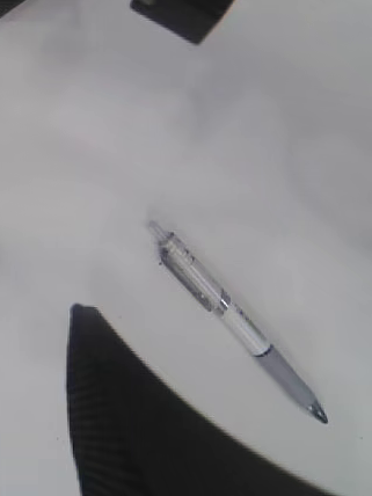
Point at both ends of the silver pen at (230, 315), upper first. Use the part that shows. (146, 225) and (328, 422)
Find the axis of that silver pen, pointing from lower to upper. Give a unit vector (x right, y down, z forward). (-0.64, -0.73, -0.25)
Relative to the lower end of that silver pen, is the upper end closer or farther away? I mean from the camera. Closer
